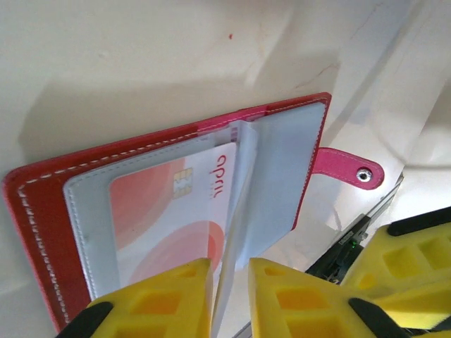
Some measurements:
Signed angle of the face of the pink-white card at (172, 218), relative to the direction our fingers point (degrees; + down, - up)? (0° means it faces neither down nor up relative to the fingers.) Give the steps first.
Normal (right, down, forward): x=0.69, y=0.39, z=-0.61
Fingers: x=0.01, y=-0.43, z=0.90
Result: 8

